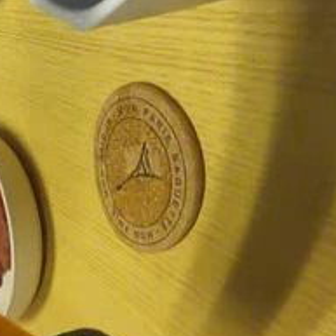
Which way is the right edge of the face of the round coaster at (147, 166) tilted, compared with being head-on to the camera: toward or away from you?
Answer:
Toward
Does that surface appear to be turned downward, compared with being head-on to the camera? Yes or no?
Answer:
Yes
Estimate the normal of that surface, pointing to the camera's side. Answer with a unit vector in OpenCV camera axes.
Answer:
[-0.76, 0.21, -0.61]
